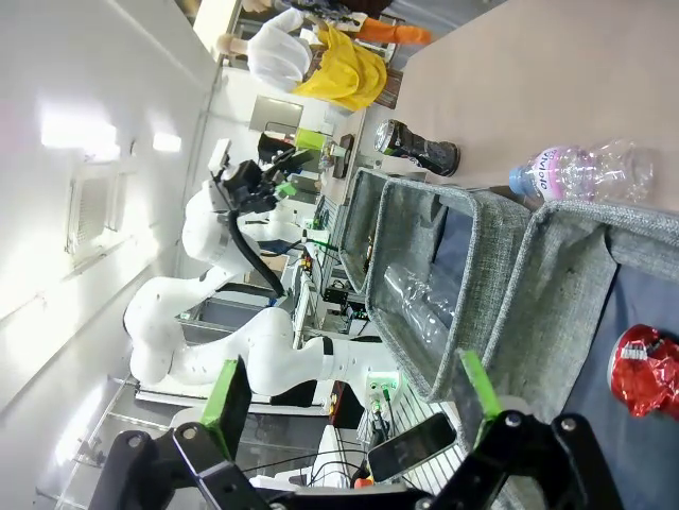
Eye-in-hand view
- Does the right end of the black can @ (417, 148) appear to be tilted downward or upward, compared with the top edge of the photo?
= down
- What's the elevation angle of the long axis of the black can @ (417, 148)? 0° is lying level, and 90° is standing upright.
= 86 degrees
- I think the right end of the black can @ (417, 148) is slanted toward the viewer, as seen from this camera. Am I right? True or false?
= false
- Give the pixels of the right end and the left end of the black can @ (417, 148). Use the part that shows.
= (458, 165) and (375, 133)
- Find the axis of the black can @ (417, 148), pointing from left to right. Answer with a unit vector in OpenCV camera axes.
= x=0.94, y=0.26, z=0.22
